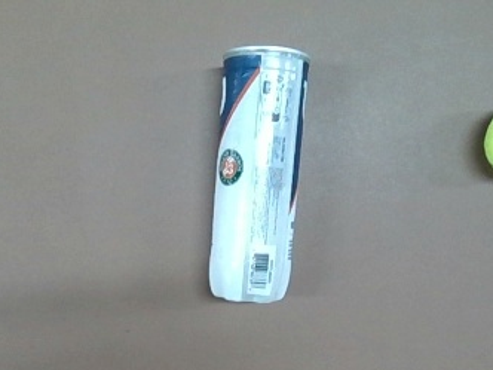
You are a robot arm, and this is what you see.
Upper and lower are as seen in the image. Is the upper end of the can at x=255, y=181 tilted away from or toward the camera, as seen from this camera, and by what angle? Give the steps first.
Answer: Ends: upper x=262, y=47; lower x=249, y=301
Axis, lower to upper (right, down, forward): x=0.04, y=-1.00, z=0.06
Result: 4 degrees away
